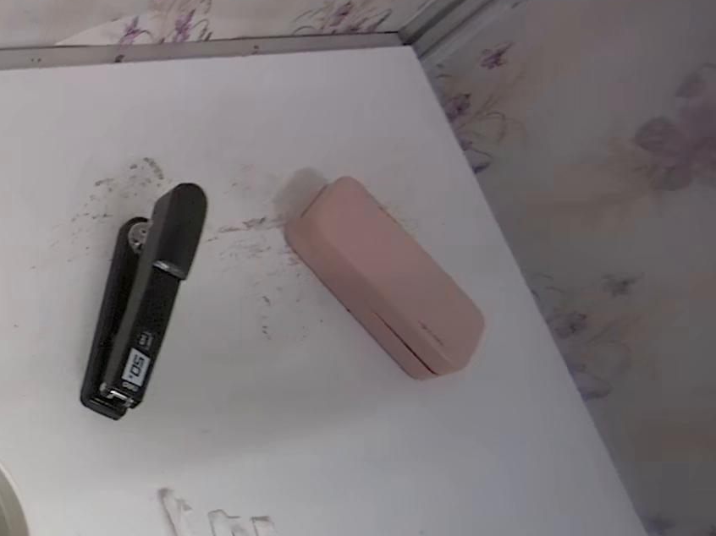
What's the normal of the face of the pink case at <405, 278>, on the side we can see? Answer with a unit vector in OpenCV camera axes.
x=0.72, y=-0.38, z=-0.58

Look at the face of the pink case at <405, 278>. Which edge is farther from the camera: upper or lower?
the upper edge

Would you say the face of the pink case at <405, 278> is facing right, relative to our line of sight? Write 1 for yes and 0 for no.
1

